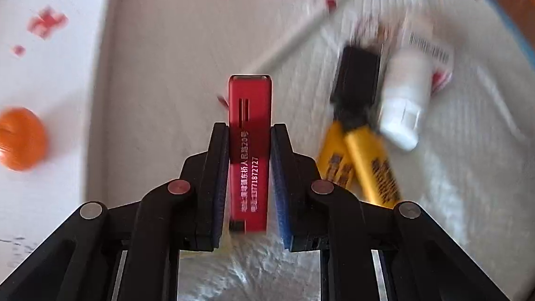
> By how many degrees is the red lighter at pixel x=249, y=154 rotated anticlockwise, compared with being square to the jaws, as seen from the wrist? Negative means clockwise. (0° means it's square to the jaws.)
-1
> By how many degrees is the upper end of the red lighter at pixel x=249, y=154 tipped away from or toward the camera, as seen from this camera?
26° toward
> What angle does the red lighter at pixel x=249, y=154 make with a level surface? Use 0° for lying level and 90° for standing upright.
40°
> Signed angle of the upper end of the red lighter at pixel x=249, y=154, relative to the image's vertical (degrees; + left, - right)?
-1
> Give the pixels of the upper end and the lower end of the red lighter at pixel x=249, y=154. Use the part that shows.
x=251, y=75 and x=247, y=232
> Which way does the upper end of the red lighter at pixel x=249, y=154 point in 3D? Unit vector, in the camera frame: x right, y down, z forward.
[0.04, -0.92, -0.39]
